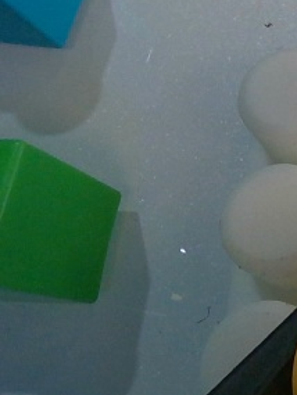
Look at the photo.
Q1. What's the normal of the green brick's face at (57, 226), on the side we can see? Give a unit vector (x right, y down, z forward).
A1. [0.89, 0.06, -0.46]

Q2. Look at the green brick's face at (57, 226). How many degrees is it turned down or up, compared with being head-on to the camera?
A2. down by 7 degrees

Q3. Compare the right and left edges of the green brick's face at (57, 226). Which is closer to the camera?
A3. left

